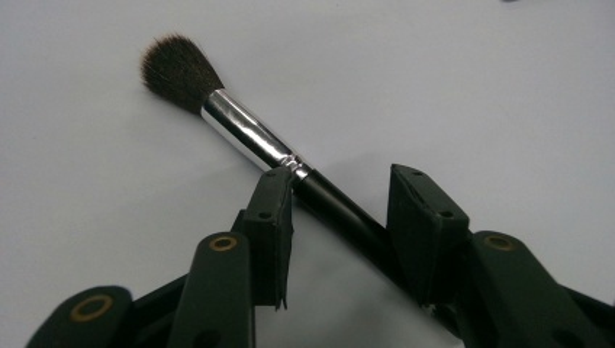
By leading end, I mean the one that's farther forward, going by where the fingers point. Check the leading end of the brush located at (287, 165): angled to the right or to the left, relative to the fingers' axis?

left

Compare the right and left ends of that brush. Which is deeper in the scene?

left

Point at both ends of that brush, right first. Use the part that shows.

(414, 277) and (151, 45)

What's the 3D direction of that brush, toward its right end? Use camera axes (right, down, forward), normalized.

x=0.74, y=0.65, z=-0.16

